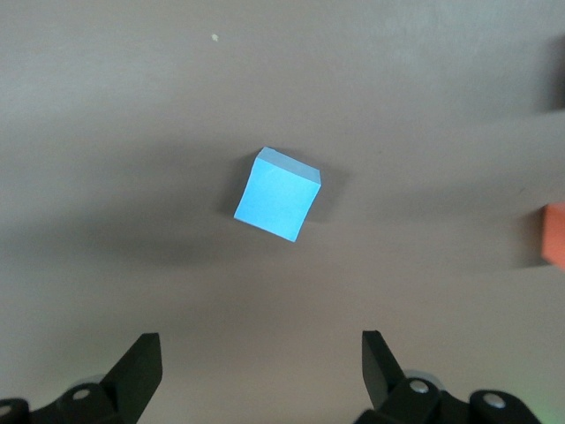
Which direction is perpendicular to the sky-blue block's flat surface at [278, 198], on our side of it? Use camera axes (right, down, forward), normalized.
[-0.05, 0.31, -0.95]
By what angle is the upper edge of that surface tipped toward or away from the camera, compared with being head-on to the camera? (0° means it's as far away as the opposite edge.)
16 deg toward
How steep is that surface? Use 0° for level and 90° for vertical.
2 deg
